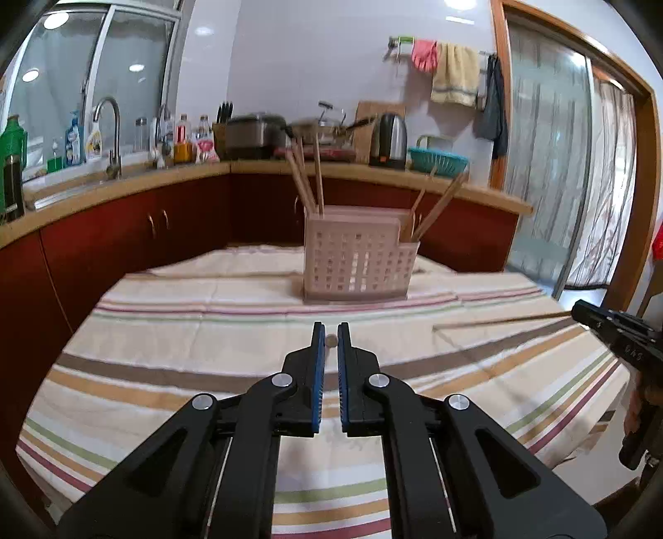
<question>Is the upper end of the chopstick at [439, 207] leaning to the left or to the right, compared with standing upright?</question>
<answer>Right.</answer>
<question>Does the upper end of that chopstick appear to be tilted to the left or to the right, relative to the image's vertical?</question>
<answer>Right.</answer>
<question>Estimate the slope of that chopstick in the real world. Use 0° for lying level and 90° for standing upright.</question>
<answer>62°.</answer>
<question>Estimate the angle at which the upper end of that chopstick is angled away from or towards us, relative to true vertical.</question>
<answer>9° away.</answer>
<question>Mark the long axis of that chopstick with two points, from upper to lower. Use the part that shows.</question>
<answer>[465, 172] and [412, 241]</answer>
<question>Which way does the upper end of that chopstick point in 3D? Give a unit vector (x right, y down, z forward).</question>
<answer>(0.53, -0.73, -0.43)</answer>
